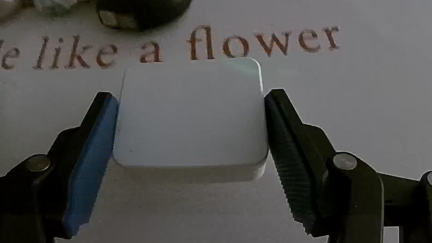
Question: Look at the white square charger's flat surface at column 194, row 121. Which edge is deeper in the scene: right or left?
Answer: Left.

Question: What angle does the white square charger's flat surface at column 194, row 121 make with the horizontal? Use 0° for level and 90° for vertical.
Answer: 6°.

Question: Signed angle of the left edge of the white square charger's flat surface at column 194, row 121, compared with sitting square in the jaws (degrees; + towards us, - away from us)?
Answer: -9

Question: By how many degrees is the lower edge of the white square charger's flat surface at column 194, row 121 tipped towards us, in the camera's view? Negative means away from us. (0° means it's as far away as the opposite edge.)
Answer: 23

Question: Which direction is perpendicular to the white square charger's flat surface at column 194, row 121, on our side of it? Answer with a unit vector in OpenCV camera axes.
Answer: (-0.08, -0.38, -0.92)

